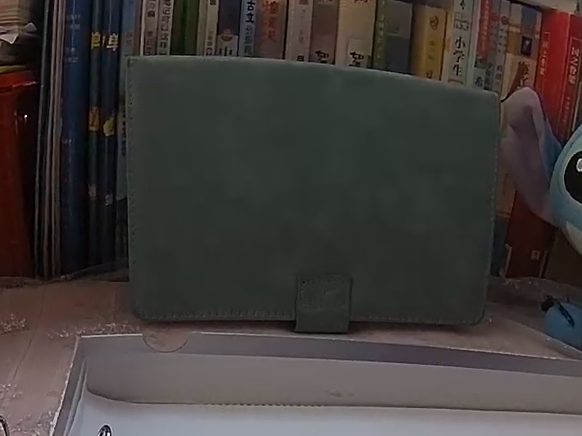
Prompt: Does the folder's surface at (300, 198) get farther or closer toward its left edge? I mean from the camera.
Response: closer

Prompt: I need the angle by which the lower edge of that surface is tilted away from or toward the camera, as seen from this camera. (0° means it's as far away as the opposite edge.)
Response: away from the camera by 2 degrees

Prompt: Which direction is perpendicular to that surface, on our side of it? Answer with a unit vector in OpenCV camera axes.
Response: [0.23, 0.07, -0.97]

